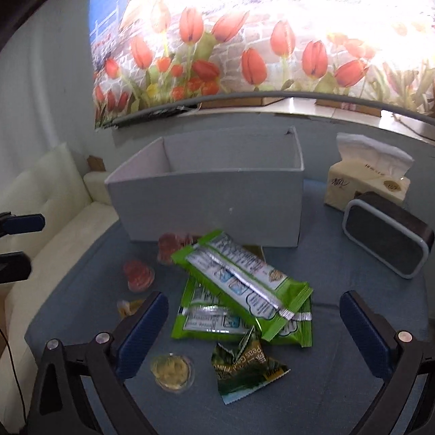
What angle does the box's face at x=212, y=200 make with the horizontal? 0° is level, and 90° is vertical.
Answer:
89°
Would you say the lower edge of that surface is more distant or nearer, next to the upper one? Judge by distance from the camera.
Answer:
More distant
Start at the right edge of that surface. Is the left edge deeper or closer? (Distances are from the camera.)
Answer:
Deeper
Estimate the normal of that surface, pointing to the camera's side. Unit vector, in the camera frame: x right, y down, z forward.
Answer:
[-0.24, 0.61, -0.75]
